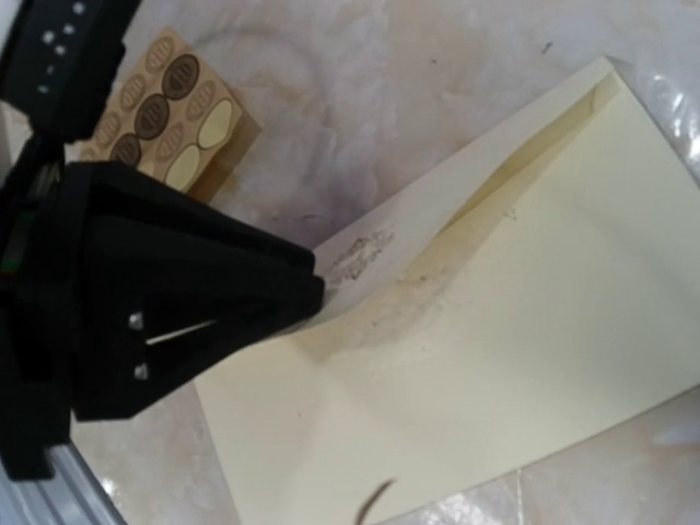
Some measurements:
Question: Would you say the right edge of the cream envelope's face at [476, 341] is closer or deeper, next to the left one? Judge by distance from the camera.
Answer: Closer

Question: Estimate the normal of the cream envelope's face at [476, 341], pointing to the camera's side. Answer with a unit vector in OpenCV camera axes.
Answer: [-0.51, -0.14, -0.85]

